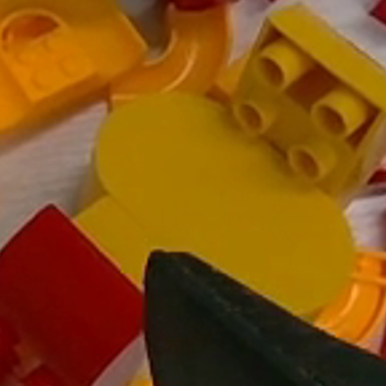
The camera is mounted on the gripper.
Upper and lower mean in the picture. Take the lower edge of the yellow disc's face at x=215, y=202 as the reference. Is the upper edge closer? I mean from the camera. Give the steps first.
Normal (right, down, forward): [0.21, -0.50, -0.84]
Result: No

